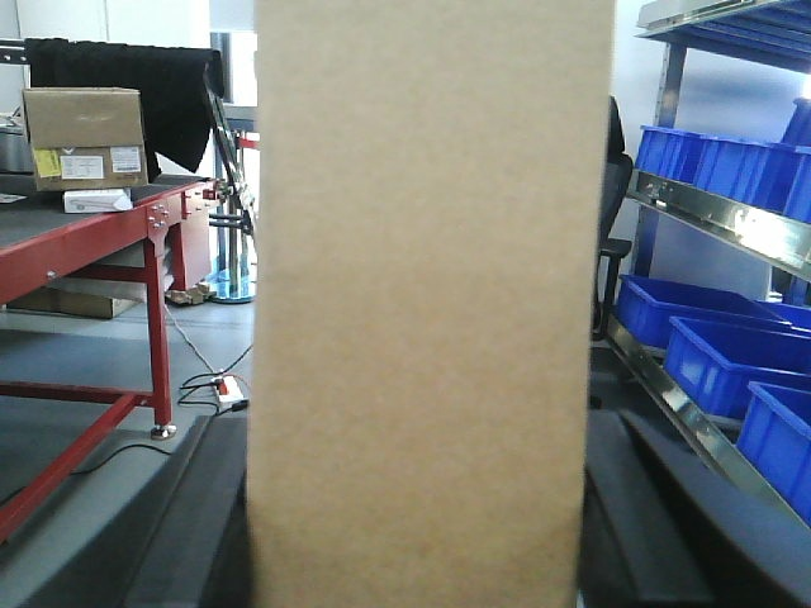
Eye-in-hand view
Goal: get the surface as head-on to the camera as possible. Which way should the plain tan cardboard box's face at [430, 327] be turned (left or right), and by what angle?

turn it 2° left

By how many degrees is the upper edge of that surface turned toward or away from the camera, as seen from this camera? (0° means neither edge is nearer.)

6° toward

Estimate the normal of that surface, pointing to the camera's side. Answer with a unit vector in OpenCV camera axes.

(0.00, 0.08, -1.00)

